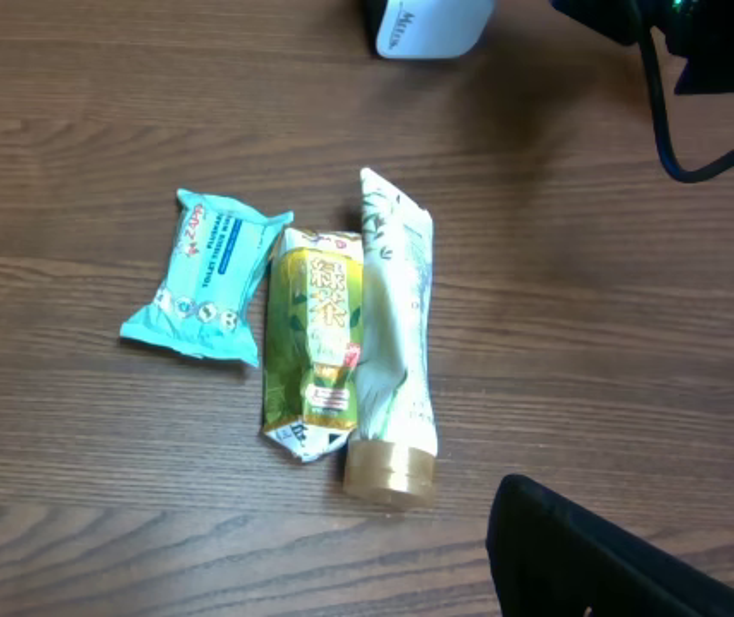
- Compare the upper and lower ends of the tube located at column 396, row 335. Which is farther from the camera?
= The upper end
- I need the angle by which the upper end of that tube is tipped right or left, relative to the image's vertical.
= 0 deg
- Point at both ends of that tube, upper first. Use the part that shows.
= column 395, row 166 and column 396, row 507
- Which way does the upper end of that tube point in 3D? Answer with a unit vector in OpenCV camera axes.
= [0.02, -0.90, 0.43]
